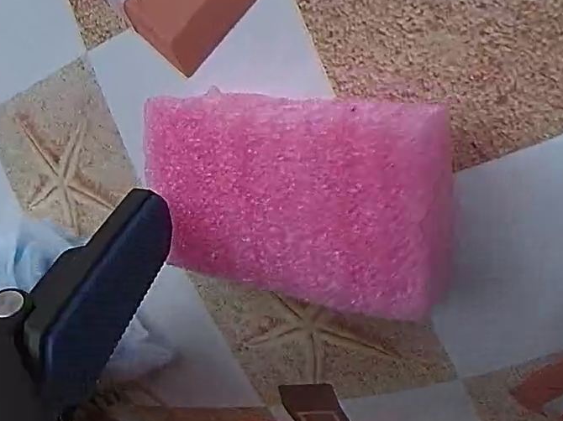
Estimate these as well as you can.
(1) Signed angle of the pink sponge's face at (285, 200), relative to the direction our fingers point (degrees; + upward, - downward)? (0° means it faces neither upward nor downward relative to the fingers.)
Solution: 14
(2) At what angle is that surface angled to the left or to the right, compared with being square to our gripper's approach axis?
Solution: to the left by 17°
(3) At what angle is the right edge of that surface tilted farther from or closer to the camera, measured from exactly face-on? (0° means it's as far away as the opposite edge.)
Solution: closer to the camera by 29°
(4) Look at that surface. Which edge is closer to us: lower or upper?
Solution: the upper edge
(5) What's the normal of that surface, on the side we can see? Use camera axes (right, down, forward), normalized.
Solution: [-0.47, 0.31, -0.83]
